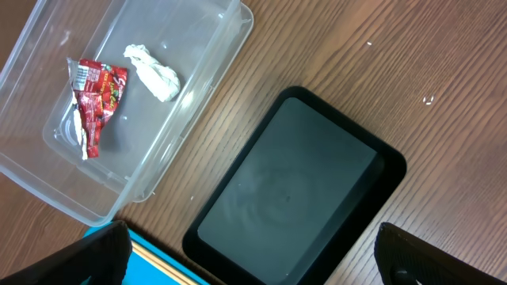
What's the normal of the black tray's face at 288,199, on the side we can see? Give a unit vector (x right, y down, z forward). [-0.07, 0.06, -1.00]
